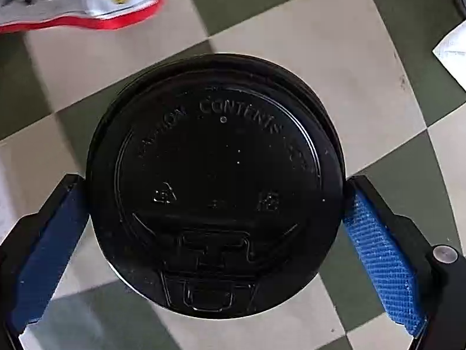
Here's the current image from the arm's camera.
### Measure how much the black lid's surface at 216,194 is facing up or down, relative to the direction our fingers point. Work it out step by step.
Normal (right, down, forward): (0.02, 0.22, -0.98)
Fingers: (-0.05, -0.49, 0.87)
Result: up by 17°

